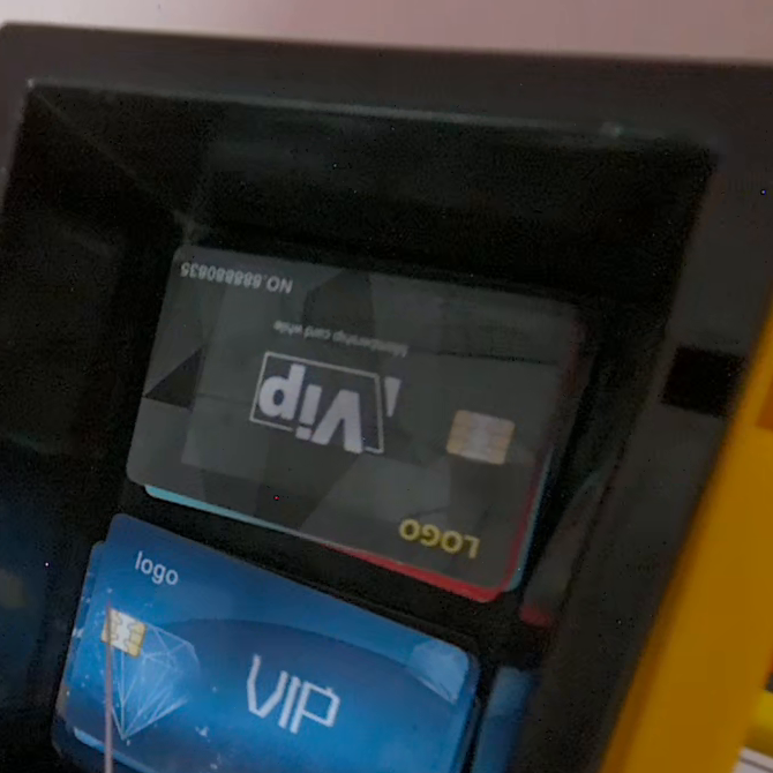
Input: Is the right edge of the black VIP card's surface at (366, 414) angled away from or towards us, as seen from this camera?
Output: Towards
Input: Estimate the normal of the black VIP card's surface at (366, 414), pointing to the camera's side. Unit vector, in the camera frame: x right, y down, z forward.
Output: [-0.13, -0.10, -0.99]
